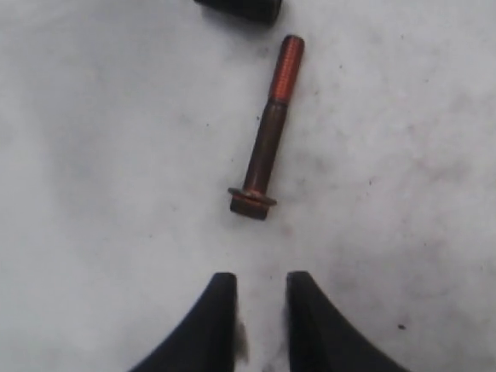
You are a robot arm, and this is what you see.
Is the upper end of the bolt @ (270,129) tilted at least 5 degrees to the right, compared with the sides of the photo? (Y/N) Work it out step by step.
Ends: upper (297,36); lower (246,216)
Result: Y
